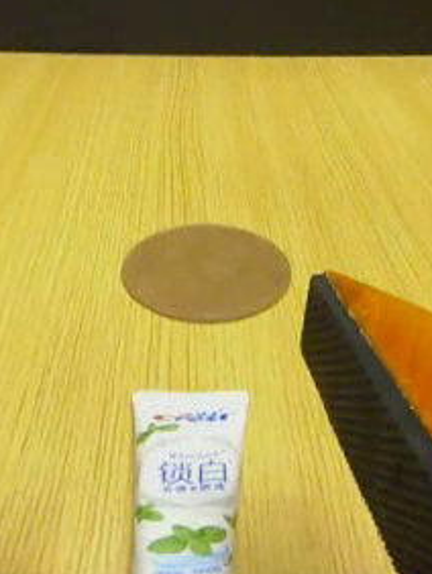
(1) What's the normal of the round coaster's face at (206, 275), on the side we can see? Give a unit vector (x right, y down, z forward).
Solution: [0.04, -0.73, -0.69]
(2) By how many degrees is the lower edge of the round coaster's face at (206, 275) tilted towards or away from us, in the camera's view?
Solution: towards us by 48°
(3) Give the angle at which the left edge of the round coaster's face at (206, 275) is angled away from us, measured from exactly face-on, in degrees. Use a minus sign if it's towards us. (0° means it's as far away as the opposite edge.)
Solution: -3
